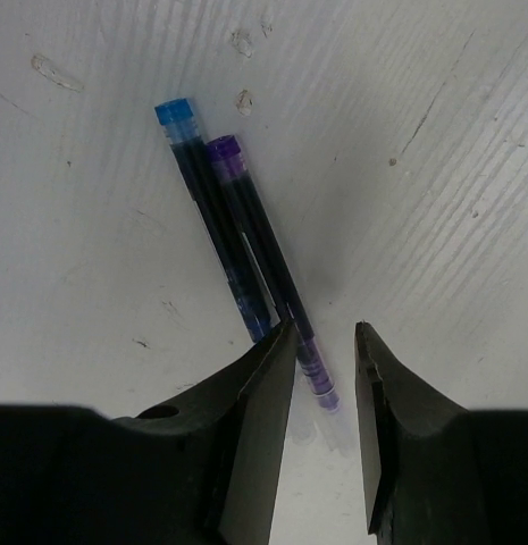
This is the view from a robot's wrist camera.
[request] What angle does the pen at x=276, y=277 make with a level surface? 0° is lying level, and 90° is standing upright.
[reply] 1°
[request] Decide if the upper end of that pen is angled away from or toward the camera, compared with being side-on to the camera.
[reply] Toward
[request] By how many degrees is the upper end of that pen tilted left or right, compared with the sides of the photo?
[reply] Left by 23°
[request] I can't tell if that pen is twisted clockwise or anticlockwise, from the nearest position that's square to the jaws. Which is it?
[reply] Anticlockwise
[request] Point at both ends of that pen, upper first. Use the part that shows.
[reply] x=217, y=138 and x=334, y=411
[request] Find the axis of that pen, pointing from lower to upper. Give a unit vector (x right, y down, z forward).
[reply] (-0.36, -0.82, -0.44)
